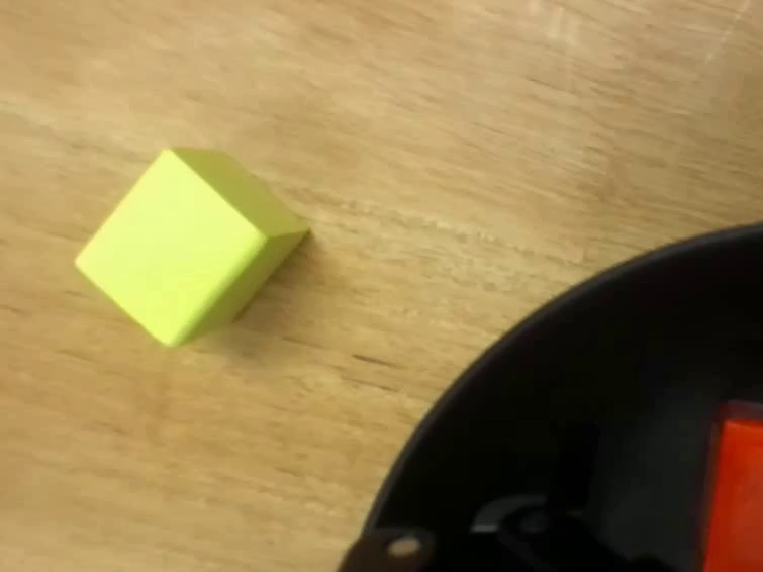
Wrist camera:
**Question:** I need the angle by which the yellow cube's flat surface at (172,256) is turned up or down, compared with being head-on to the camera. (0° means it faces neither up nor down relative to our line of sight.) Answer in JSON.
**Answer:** {"direction": "none", "degrees": 0}

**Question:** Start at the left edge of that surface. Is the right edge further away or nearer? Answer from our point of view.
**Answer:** nearer

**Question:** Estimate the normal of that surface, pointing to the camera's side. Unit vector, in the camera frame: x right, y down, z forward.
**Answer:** [-0.37, 0.03, -0.93]

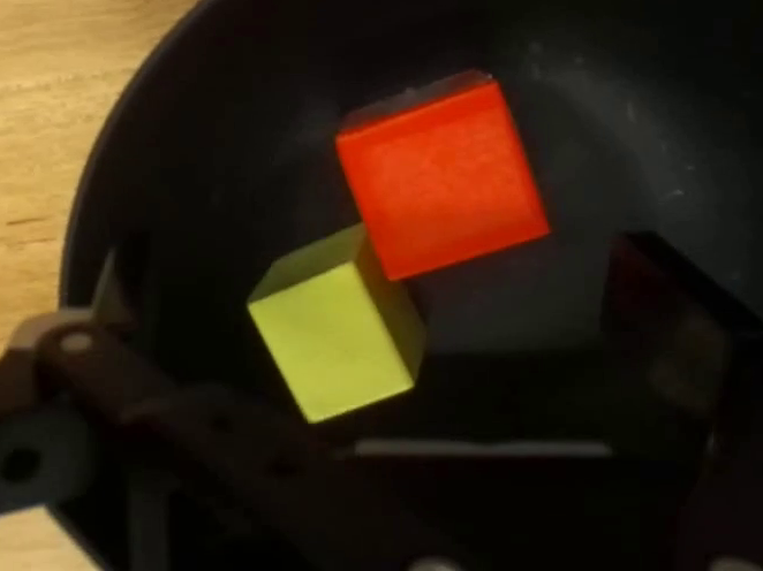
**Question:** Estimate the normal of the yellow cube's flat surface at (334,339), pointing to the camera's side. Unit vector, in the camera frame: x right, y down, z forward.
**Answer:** [-0.03, 0.39, -0.92]

